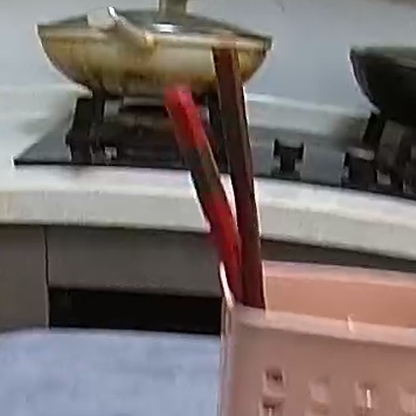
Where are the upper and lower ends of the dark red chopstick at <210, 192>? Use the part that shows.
<174, 85> and <243, 300>
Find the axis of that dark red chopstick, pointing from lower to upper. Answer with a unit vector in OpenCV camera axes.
(-0.24, -0.80, -0.55)
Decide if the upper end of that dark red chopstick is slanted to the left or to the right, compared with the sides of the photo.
Left
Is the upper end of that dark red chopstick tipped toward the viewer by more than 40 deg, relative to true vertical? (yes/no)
No
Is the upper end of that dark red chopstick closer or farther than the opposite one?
Closer
